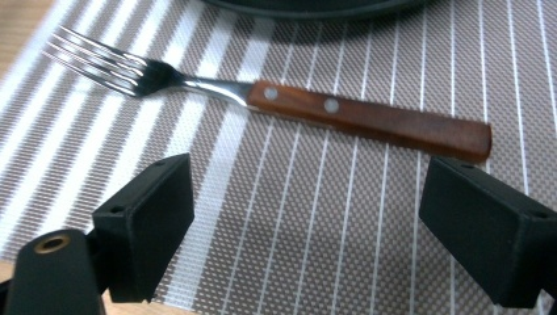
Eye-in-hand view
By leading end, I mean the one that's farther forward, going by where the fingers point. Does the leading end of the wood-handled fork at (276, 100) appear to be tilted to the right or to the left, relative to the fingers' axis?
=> Left
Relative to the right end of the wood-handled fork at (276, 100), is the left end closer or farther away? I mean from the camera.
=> Farther away
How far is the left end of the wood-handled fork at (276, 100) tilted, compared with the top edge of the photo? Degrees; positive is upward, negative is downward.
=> 11
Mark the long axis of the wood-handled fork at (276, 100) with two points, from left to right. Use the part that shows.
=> (43, 54) and (492, 145)
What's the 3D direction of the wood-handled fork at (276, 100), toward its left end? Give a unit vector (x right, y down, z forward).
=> x=-0.93, y=-0.24, z=0.26
